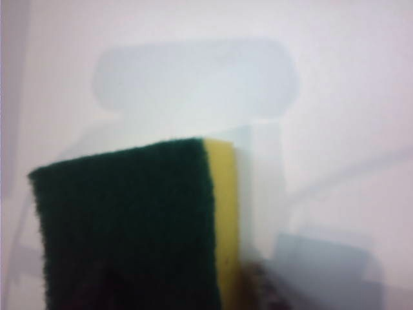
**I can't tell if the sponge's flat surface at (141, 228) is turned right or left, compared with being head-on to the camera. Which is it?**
left

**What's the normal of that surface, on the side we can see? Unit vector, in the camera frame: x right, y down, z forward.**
[-0.37, 0.00, -0.93]

